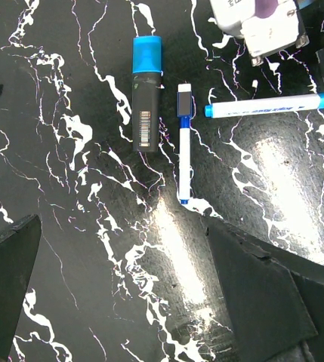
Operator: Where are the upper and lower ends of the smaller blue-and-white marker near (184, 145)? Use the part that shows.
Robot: (185, 83) and (183, 204)
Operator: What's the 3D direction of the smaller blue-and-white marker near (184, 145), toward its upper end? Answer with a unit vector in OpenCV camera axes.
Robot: [0.01, -0.99, -0.15]
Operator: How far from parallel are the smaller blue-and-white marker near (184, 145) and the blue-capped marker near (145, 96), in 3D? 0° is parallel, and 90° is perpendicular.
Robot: 2°
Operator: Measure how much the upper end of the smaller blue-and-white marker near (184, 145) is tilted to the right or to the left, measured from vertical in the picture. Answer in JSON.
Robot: {"direction": "right", "degrees": 1}
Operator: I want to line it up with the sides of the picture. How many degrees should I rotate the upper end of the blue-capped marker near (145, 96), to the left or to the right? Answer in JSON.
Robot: {"turn": "left", "degrees": 1}
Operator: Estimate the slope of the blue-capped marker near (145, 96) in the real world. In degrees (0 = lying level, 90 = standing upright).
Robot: 3°
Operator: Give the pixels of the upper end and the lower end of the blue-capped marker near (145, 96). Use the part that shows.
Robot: (147, 35) and (144, 151)
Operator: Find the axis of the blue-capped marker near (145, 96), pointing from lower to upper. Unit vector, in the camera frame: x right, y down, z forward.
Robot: [0.03, -0.99, -0.13]
